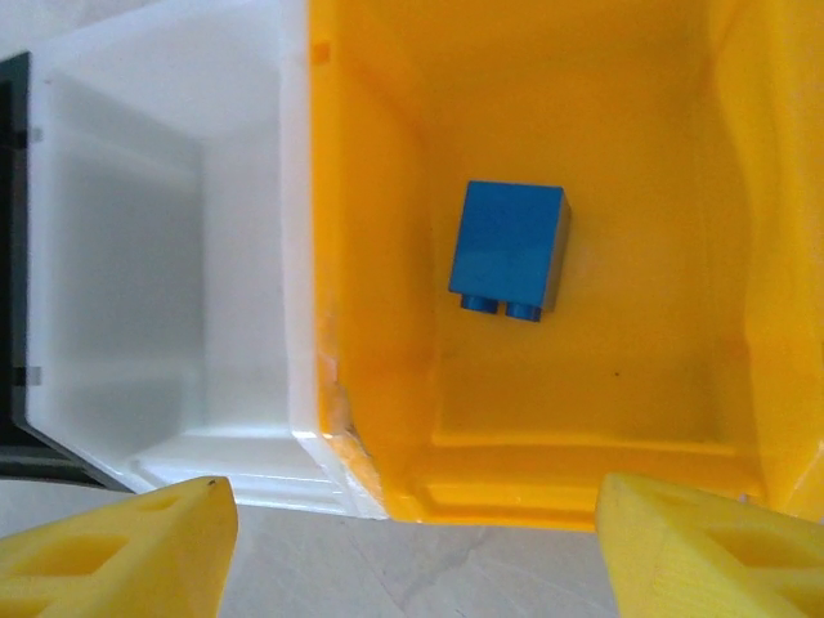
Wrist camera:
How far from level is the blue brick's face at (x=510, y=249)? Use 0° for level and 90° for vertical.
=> 3 degrees.
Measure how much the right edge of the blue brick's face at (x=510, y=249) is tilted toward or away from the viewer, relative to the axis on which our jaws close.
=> 19 degrees toward.
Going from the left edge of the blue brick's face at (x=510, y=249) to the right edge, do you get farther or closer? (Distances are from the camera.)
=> Closer.
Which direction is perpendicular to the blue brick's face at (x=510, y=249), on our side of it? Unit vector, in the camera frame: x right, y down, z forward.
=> [-0.33, -0.05, -0.94]
